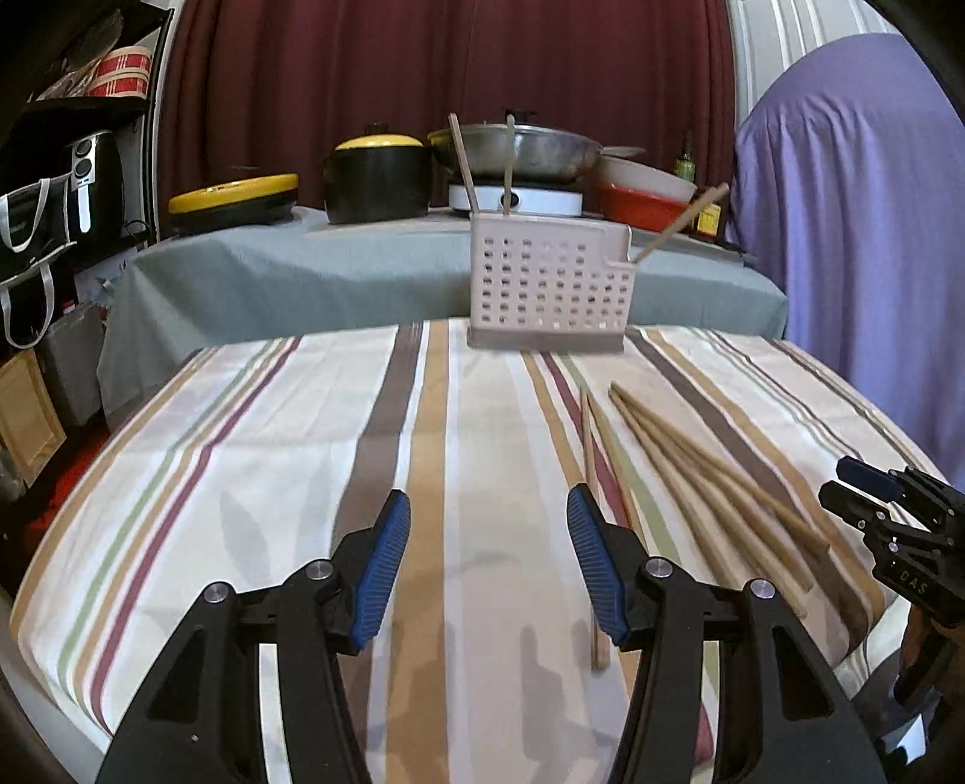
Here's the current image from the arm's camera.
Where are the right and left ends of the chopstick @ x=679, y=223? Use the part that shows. x=725, y=183 and x=632, y=265
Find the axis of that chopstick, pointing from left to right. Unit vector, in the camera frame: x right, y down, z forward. [0.50, -0.46, -0.73]
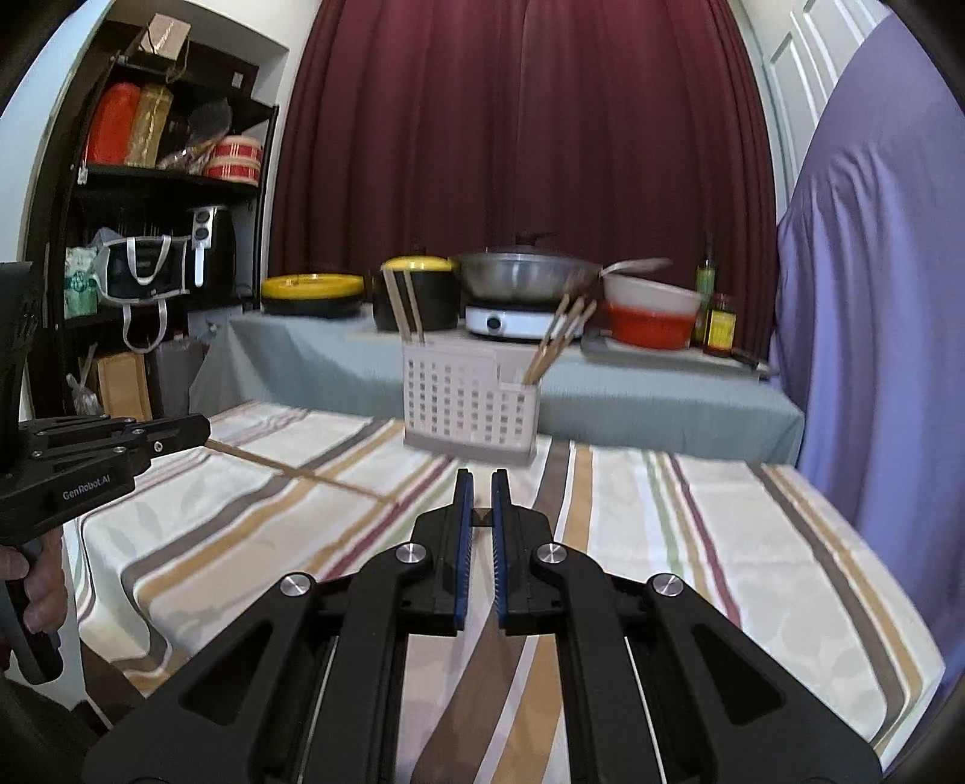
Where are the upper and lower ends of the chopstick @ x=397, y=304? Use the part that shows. x=386, y=267 and x=408, y=342
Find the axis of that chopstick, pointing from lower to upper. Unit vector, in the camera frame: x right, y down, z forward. [-0.25, -0.93, -0.28]
